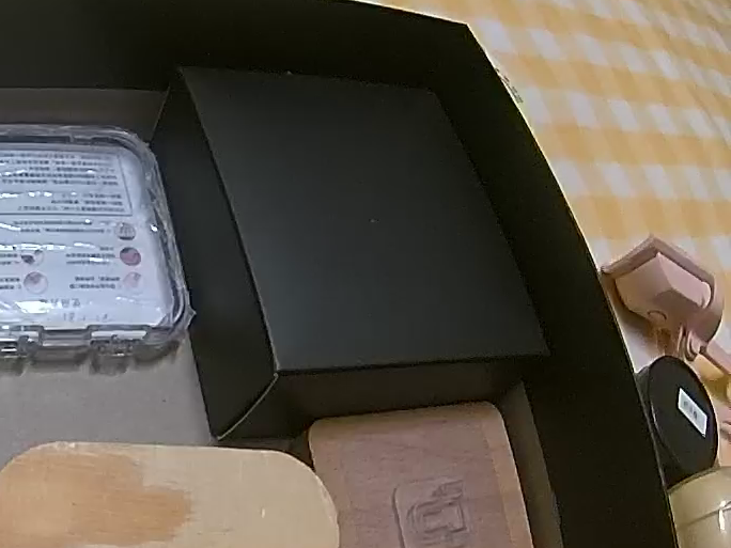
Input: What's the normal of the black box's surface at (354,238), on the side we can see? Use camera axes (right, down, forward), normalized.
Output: (0.48, -0.51, -0.72)
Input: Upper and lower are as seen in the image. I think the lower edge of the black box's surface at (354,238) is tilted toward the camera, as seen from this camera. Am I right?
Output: yes
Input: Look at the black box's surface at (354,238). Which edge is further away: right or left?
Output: the right edge
